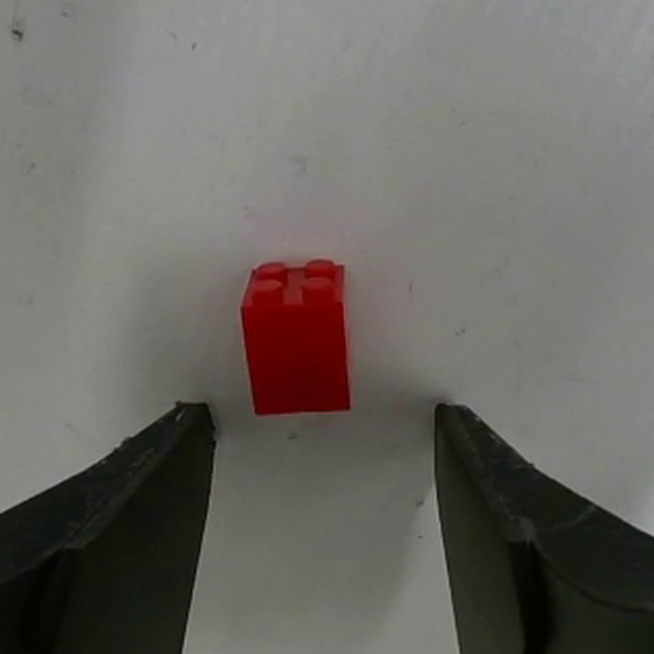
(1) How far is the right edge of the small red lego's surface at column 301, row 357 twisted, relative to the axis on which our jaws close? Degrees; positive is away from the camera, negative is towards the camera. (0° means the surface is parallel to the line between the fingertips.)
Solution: 2
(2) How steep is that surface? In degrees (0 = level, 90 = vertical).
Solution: 5 degrees.
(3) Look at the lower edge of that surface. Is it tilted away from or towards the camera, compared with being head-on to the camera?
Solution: Away.
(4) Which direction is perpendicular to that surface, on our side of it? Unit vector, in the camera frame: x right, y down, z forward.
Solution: x=0.02, y=0.49, z=-0.87
